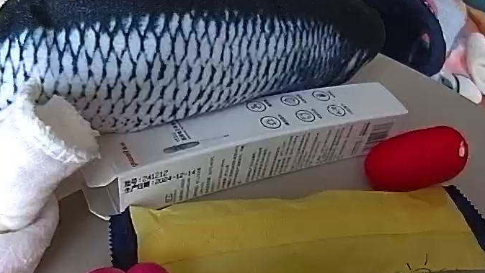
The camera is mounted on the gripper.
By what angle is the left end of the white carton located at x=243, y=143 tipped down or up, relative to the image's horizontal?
15 degrees down

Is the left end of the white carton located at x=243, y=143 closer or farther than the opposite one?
closer

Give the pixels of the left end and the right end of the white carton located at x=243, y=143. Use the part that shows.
x=84, y=193 and x=405, y=109

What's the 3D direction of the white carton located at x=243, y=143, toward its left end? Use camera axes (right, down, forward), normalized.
[-0.86, 0.23, -0.46]

